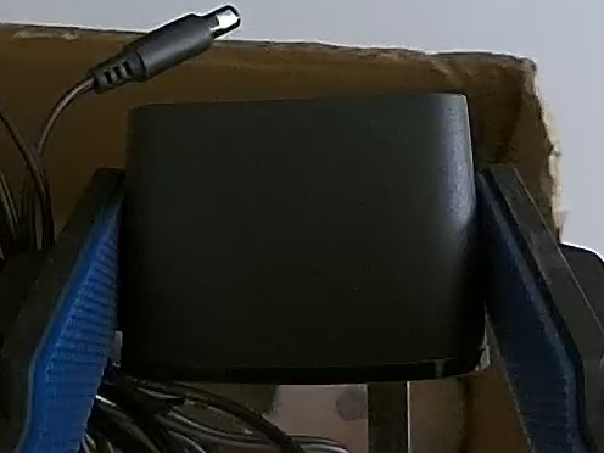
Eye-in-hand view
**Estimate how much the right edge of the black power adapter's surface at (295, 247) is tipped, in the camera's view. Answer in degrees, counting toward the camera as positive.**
4

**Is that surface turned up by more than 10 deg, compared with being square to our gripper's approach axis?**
Yes

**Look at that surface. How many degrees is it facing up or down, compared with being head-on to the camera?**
Down by 2 deg

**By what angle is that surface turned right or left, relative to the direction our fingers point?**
Left by 4 deg

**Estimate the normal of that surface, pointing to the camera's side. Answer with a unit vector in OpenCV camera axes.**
x=-0.05, y=0.00, z=-1.00

